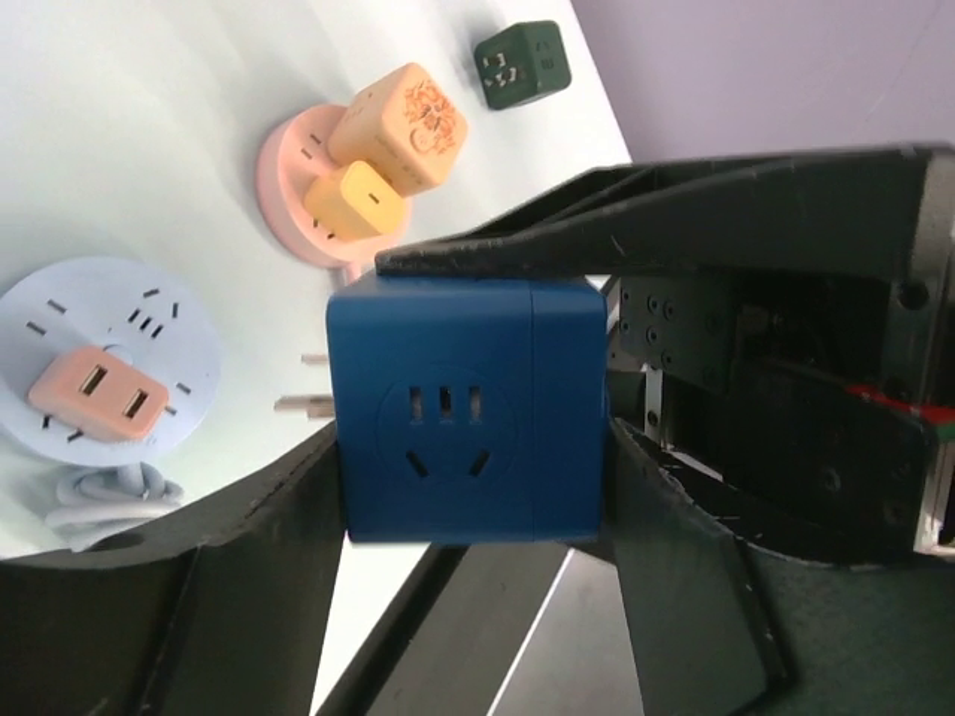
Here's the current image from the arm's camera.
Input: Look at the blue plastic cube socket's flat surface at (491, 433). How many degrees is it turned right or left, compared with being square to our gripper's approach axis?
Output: 0 deg
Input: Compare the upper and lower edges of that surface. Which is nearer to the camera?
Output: upper
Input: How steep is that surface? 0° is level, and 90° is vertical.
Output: 49 deg
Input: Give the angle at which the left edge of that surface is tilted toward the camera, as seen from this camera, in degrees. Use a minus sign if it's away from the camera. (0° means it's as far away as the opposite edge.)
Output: 0
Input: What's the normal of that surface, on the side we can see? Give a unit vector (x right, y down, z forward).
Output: x=-0.02, y=0.23, z=-0.97
